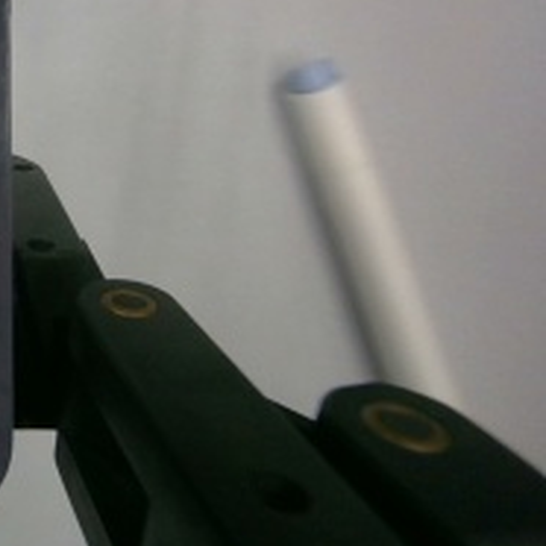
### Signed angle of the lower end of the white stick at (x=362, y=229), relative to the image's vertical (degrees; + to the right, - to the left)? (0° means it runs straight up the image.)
19

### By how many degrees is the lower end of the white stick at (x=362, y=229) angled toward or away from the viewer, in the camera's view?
Away by 6 deg

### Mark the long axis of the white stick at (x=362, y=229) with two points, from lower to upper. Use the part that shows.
(x=424, y=407) and (x=304, y=66)

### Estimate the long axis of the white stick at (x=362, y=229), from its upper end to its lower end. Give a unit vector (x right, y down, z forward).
x=0.27, y=0.95, z=0.13

